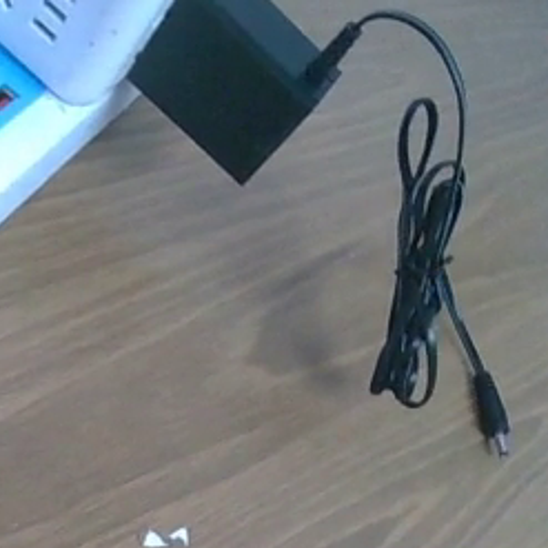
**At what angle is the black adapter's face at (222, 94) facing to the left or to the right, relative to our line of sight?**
20 deg left.

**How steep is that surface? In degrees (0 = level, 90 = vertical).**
90 deg.

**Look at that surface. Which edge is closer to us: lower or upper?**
Upper.

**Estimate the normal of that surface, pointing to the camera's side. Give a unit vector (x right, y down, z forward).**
x=-0.28, y=0.52, z=-0.81

